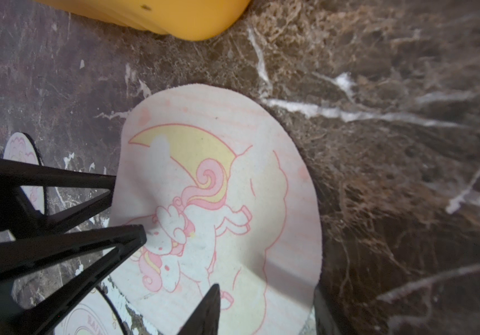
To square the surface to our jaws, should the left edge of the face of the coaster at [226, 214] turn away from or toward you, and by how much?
turn it toward me by 24°
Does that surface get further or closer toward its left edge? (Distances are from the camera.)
further
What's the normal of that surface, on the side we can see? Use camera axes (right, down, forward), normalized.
x=-0.52, y=0.04, z=-0.85
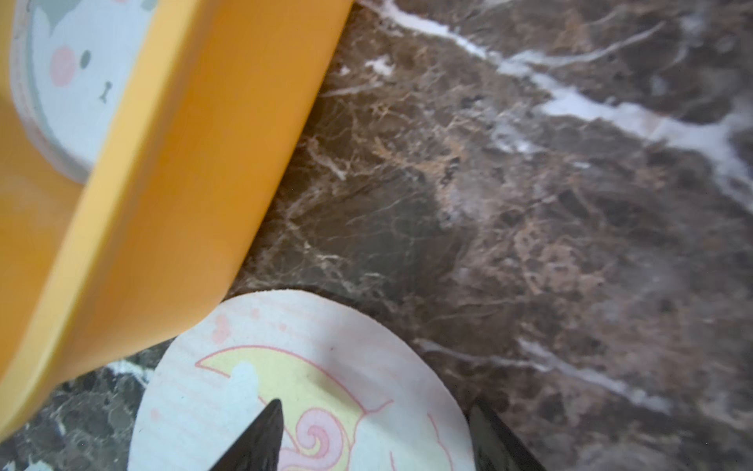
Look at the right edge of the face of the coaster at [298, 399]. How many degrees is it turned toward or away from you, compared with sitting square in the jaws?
toward me by 13°
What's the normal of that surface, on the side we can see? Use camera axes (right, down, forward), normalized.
x=-0.22, y=-0.04, z=-0.97
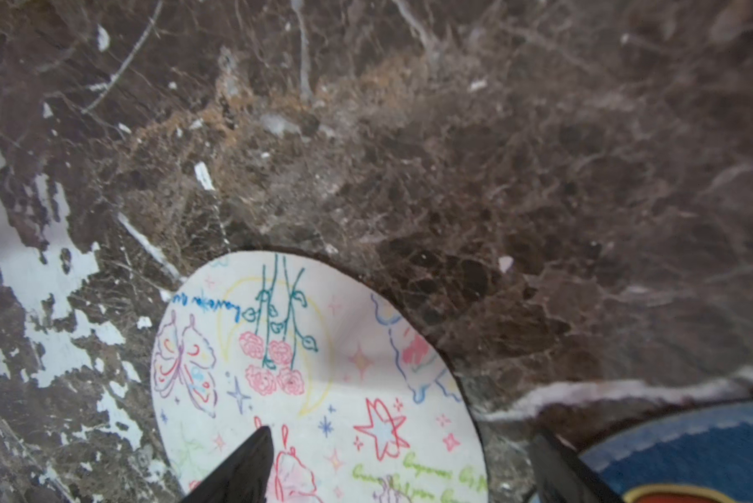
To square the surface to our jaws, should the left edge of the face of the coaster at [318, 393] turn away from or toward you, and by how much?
turn it toward me by 15°
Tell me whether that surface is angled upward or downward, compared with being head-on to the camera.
downward
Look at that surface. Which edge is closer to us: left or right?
the right edge
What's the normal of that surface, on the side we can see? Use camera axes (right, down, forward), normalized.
x=-0.34, y=0.20, z=-0.92
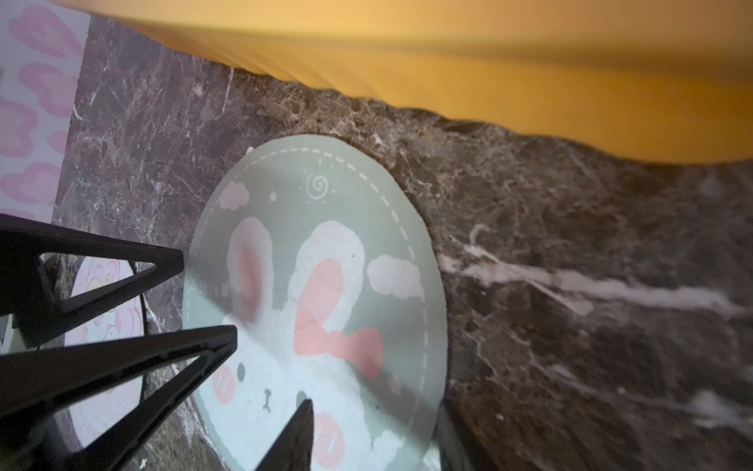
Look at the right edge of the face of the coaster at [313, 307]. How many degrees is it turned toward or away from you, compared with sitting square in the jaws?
toward me by 28°
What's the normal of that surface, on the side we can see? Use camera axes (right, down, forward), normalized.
x=-0.46, y=-0.06, z=-0.89
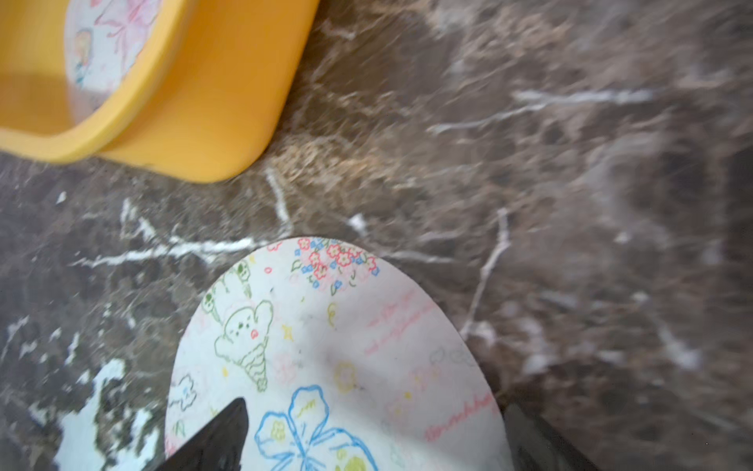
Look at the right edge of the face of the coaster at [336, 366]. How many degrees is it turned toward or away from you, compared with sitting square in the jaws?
toward me by 18°
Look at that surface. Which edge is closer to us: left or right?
the right edge
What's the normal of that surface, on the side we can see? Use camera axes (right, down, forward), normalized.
x=-0.30, y=-0.16, z=-0.94
